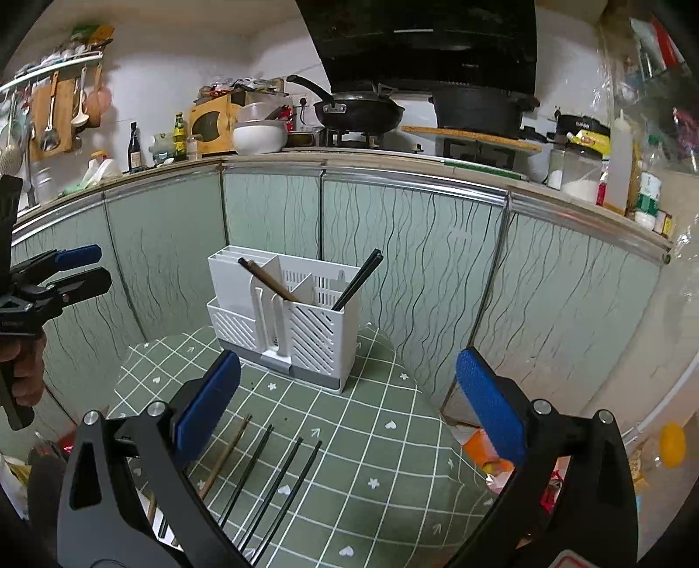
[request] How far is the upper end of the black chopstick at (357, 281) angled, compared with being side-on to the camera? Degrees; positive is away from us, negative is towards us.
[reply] -45
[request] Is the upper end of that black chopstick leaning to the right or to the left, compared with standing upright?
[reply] To the right.
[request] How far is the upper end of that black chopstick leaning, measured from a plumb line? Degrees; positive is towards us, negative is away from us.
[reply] 20
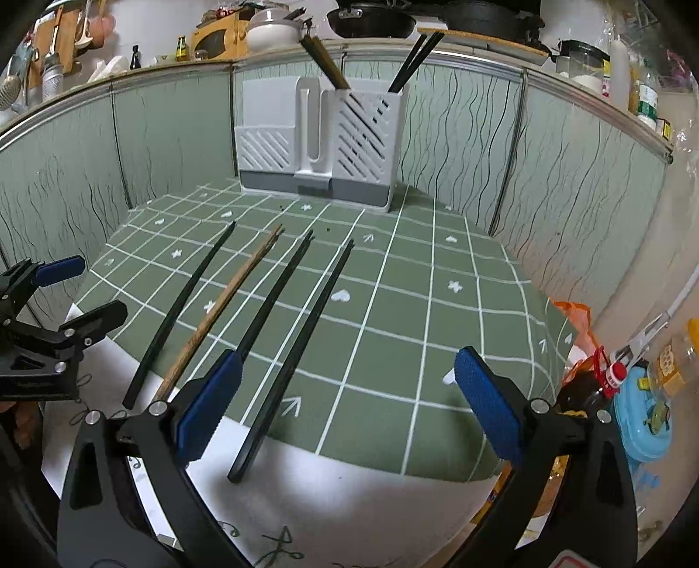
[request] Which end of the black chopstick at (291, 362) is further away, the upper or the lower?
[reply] The upper end.
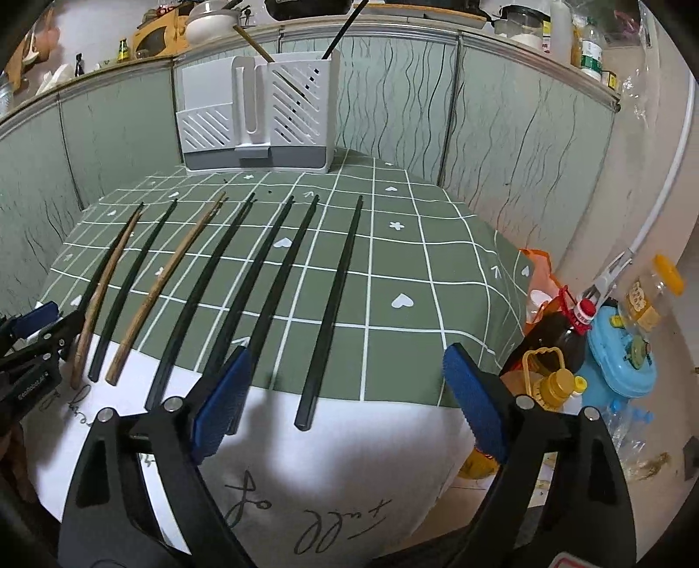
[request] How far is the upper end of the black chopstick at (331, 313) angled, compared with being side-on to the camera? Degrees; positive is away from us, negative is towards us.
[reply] 50
